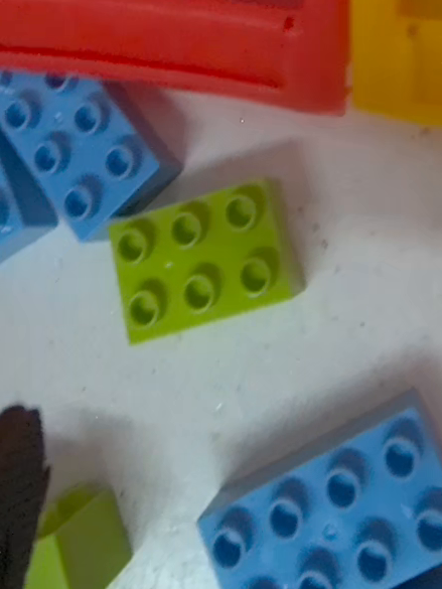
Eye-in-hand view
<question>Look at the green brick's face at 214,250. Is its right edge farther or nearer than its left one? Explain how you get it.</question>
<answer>Normal (right, down, forward): [-0.27, 0.08, -0.96]
Result: Nearer.</answer>
